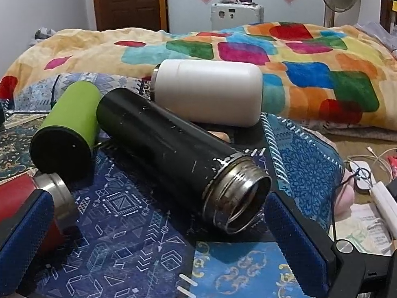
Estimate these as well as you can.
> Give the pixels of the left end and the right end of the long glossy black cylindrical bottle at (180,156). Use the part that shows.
(102,97) and (257,213)
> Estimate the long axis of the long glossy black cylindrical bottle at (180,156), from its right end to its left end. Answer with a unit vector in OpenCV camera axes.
(-0.67, -0.45, 0.58)
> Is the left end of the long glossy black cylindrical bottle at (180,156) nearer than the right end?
no
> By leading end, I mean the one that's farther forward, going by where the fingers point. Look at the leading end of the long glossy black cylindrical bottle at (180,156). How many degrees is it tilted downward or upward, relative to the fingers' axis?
up by 13 degrees
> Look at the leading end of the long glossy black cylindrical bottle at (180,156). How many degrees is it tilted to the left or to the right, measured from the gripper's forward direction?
left by 35 degrees
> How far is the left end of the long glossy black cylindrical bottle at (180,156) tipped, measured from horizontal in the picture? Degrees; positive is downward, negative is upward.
-37
